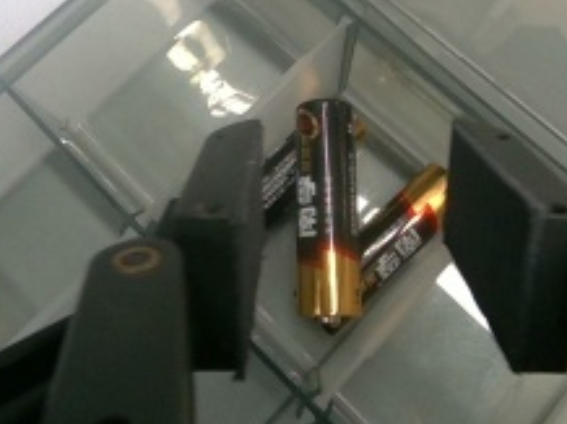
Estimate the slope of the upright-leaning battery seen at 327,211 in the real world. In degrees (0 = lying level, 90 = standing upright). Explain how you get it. Ends: upper 323,99; lower 332,329
Axis, lower to upper (right, down, forward): [-0.02, -0.98, 0.17]
Up: [-0.04, -0.17, -0.99]
Result: 0°.
